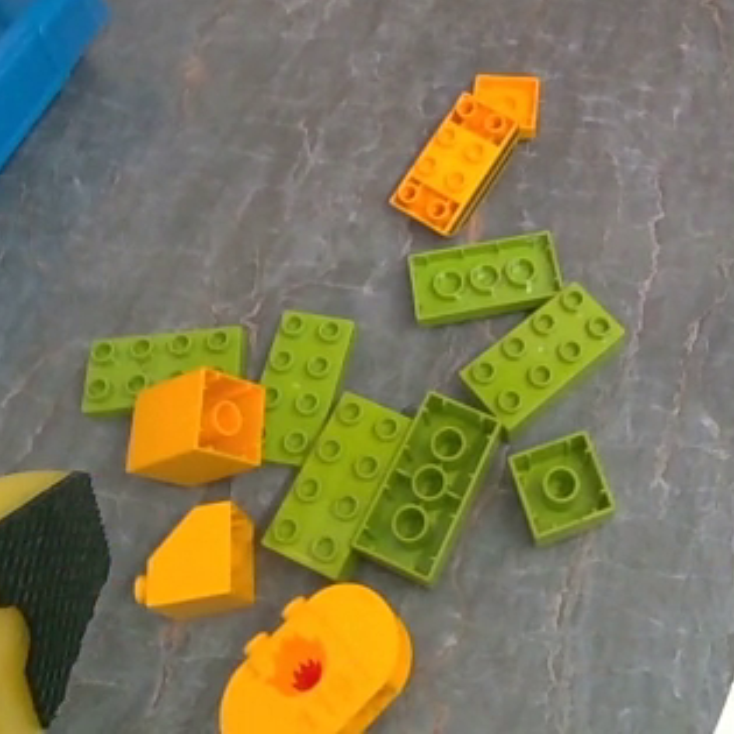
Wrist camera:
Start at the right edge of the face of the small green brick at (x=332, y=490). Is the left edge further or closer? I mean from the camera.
Further.
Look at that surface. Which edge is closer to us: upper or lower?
Lower.
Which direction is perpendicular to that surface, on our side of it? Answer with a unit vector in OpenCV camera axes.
(-0.19, -0.38, -0.90)
